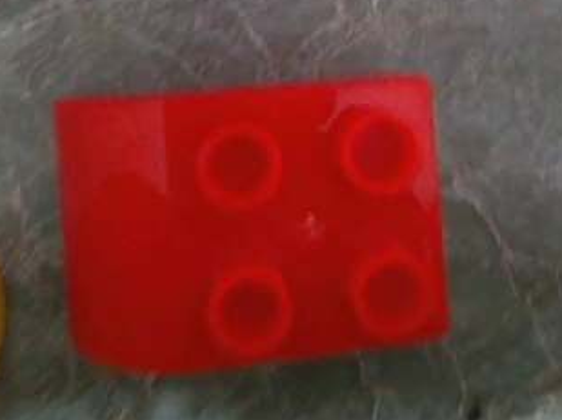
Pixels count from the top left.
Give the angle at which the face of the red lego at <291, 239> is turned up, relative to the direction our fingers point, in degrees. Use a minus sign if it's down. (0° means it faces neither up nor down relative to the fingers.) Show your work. Normal (right, down, forward): x=0.09, y=0.22, z=-0.97
Fingers: x=0.04, y=-0.65, z=0.76
Result: 28
